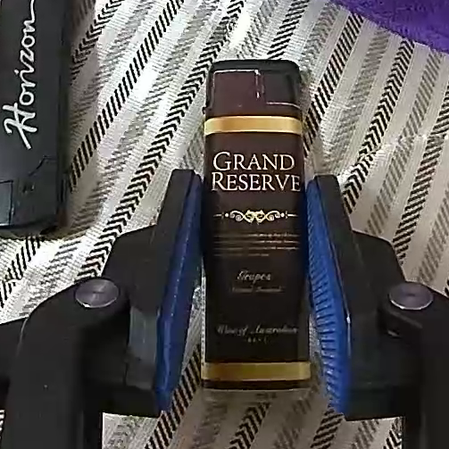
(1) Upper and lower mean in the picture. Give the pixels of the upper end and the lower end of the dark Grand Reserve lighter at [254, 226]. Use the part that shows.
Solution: [251, 61] and [256, 390]
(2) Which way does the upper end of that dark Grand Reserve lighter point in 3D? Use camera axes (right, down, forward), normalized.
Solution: x=0.00, y=-0.99, z=0.15
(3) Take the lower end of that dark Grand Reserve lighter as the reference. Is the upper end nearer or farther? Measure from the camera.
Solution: Farther.
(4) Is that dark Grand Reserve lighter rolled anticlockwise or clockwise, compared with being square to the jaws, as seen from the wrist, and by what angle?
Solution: Anticlockwise by 1 degree.
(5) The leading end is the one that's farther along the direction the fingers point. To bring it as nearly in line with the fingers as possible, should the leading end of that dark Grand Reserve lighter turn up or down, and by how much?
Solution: Turn it down by 48 degrees.
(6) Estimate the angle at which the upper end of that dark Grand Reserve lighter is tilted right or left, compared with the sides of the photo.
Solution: Left by 1 degree.
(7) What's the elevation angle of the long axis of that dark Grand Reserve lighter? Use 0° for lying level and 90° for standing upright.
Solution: 4 degrees.
